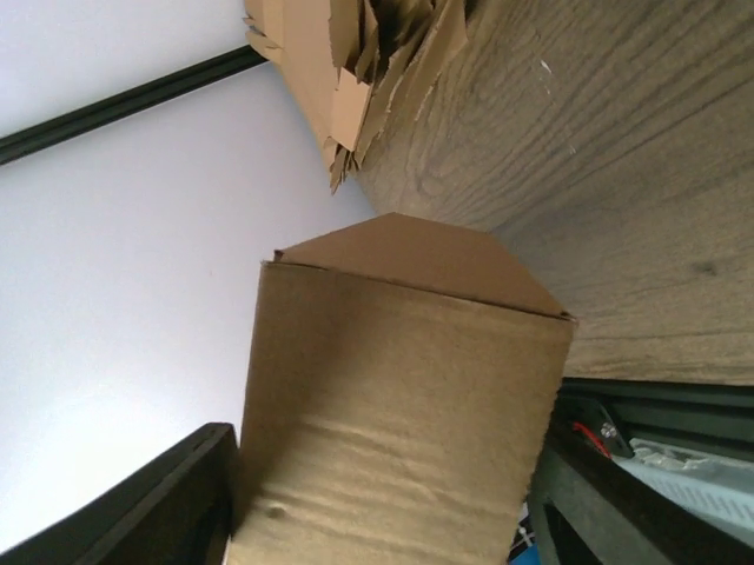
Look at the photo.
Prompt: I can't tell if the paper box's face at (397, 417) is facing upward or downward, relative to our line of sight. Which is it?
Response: down

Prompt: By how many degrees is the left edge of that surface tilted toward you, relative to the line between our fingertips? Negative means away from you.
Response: -4

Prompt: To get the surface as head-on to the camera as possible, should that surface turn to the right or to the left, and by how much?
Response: turn it 3° right

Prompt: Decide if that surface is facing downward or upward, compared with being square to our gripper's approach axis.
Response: up

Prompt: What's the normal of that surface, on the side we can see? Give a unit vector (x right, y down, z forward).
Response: x=-0.09, y=0.20, z=-0.98

